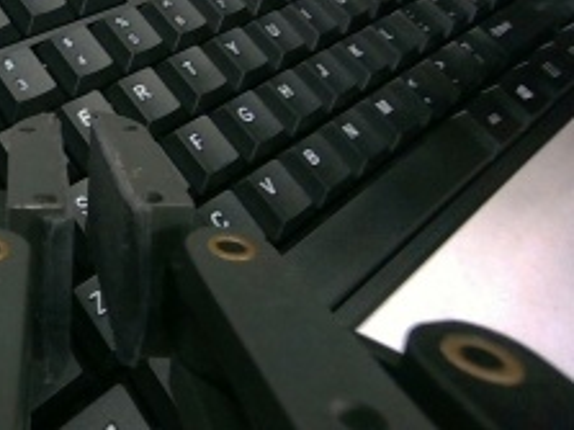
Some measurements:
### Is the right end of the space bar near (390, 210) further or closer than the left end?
further

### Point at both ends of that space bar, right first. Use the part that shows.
(484, 126) and (307, 285)

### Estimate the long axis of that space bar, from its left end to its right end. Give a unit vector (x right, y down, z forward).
(0.55, -0.46, 0.69)

